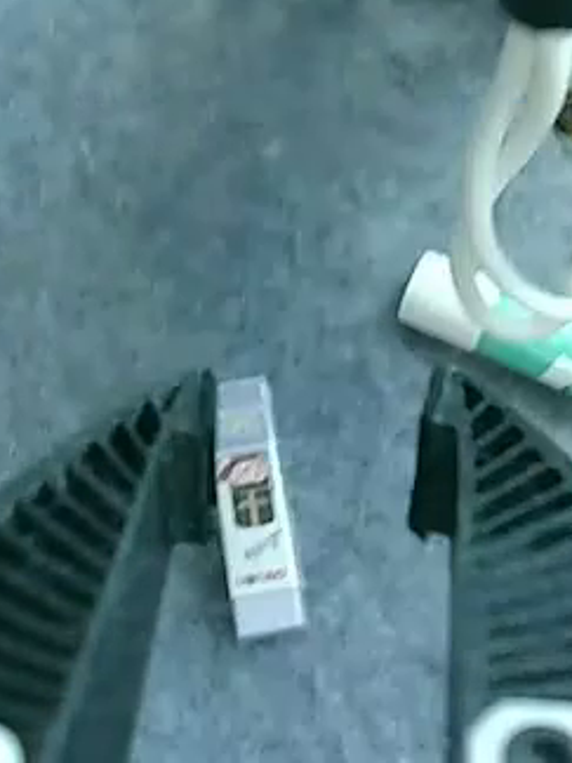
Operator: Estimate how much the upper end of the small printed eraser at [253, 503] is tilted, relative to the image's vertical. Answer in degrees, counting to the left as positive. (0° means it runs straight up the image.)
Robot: 8
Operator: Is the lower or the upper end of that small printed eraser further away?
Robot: upper
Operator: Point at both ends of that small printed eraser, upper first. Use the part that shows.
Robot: [236, 380] and [271, 634]
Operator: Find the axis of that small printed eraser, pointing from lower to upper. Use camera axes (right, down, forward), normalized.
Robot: x=-0.16, y=-0.94, z=0.30
